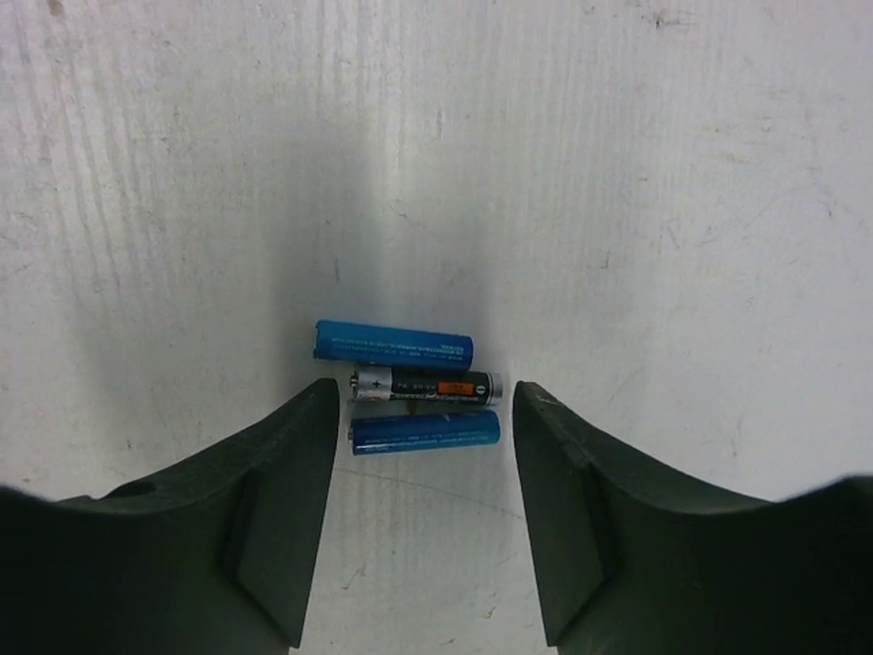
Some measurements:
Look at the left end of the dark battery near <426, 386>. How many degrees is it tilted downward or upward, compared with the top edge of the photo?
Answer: 3° up
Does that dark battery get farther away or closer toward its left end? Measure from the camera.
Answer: closer
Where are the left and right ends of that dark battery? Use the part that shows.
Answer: <349, 381> and <502, 390>
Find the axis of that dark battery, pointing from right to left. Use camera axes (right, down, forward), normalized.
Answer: [-0.96, -0.09, -0.28]
